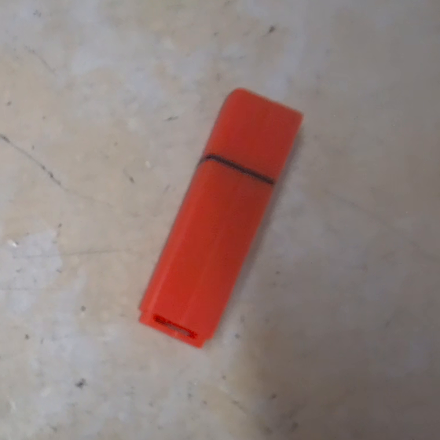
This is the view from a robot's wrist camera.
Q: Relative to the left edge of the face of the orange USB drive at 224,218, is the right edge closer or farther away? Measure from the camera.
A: farther away
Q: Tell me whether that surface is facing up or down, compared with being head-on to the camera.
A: up
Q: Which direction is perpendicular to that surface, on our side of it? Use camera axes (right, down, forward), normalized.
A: x=0.43, y=-0.20, z=-0.88
